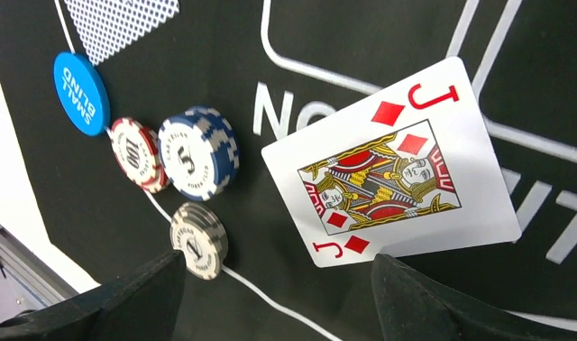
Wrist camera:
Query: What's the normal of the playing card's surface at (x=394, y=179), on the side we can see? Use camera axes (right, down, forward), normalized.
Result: (-0.56, 0.32, -0.77)
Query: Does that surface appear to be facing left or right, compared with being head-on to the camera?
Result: Left
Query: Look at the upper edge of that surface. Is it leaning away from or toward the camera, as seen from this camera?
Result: Toward
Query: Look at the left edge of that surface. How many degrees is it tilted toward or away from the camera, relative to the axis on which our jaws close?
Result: Away by 34 deg
